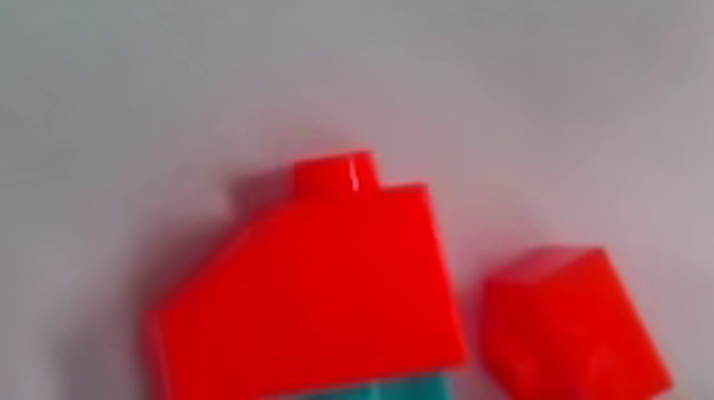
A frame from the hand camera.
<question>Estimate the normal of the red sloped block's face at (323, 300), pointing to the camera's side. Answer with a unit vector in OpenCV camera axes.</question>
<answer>(0.20, -0.06, -0.98)</answer>
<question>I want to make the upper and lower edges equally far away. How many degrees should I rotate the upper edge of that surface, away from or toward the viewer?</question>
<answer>0 degrees</answer>
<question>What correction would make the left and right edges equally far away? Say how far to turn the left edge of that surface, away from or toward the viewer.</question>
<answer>turn it away from the viewer by 11 degrees</answer>
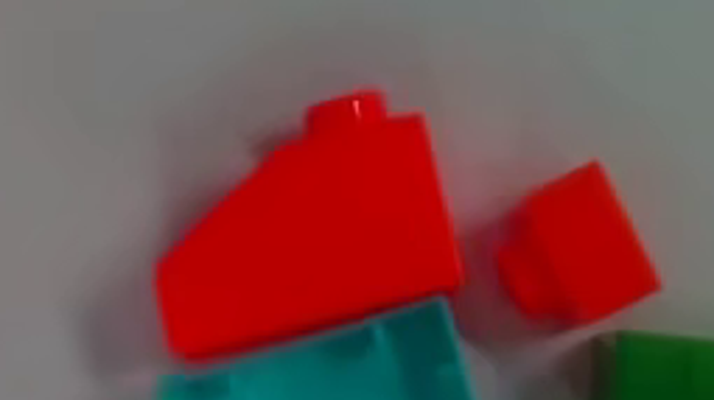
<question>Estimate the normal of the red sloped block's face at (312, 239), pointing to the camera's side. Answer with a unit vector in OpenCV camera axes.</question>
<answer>(-0.04, -0.14, -0.99)</answer>
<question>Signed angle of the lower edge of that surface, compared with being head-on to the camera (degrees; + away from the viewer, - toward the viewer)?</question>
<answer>-7</answer>
